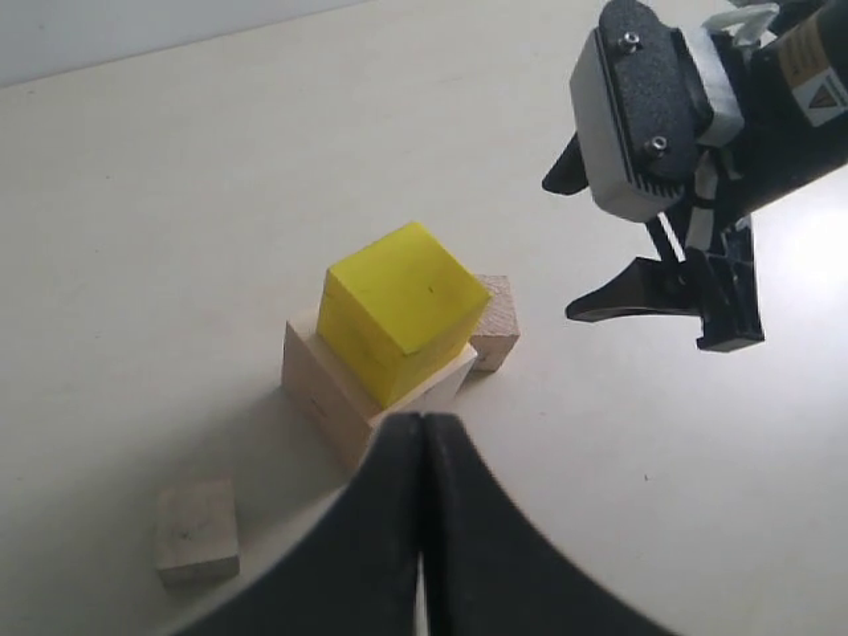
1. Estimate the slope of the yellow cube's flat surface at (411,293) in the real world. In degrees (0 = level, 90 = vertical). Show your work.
Normal (right, down, forward): x=0.19, y=-0.53, z=-0.83
Up: x=0.20, y=-0.53, z=-0.82
Result: 1 degree
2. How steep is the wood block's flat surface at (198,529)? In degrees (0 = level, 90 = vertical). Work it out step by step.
Normal (right, down, forward): x=0.20, y=-0.53, z=-0.82
Up: x=0.20, y=-0.53, z=-0.82
Result: 0 degrees
